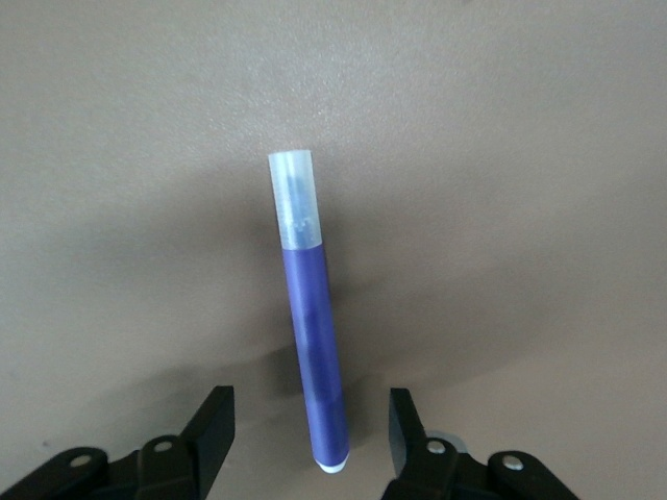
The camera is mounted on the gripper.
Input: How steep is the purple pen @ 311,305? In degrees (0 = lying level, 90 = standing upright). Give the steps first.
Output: Ends: upper 288,151; lower 336,472
Axis, lower to upper (right, down, forward): x=-0.13, y=-0.97, z=-0.19
Up: x=0.11, y=0.19, z=-0.98
Result: 1°
